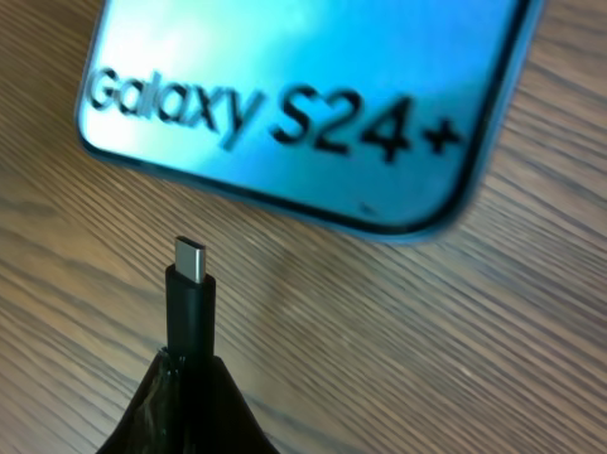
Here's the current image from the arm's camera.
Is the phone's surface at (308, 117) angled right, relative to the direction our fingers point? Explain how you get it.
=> Normal (right, down, forward): [-0.33, -0.06, -0.94]
Fingers: [-0.22, -0.42, 0.88]
Result: no
